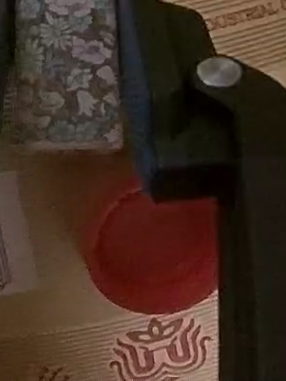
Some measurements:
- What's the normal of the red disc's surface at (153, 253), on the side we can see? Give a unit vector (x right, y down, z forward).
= x=0.24, y=0.22, z=-0.95
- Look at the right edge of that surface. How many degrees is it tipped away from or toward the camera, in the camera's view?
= Away from the camera by 15 deg
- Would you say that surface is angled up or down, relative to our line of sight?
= Down
